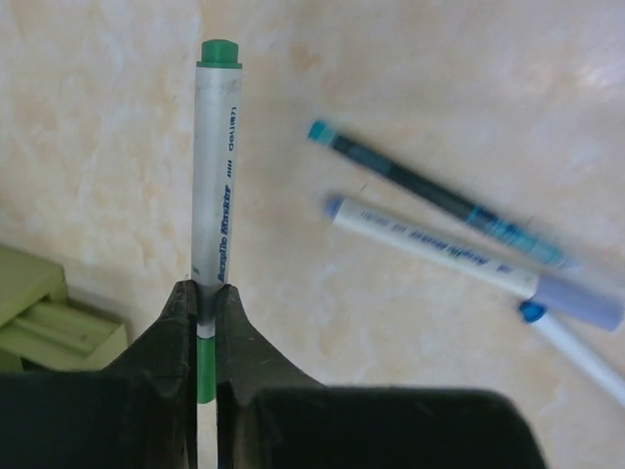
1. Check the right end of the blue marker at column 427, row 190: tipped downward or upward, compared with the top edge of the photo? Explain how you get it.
Ends: right column 570, row 266; left column 311, row 128
Result: Down
